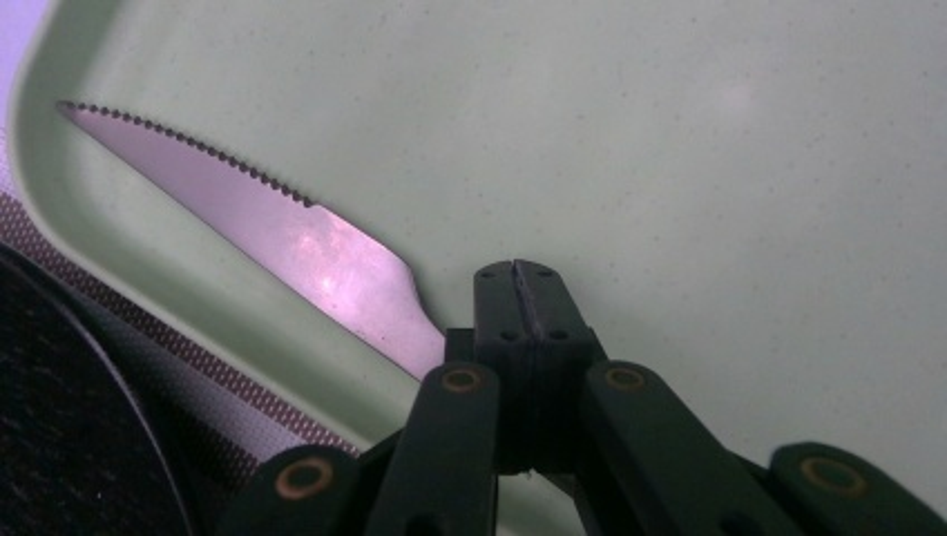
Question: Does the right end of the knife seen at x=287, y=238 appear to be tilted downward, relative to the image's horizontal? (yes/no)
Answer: Yes.

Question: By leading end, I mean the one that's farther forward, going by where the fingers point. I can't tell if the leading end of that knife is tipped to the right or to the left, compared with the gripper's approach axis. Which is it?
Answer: Left.

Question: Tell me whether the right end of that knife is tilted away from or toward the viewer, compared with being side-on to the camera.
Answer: Toward.

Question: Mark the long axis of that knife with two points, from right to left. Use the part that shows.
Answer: x=448, y=351 and x=73, y=88

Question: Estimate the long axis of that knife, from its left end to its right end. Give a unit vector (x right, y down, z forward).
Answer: (0.83, 0.56, -0.10)

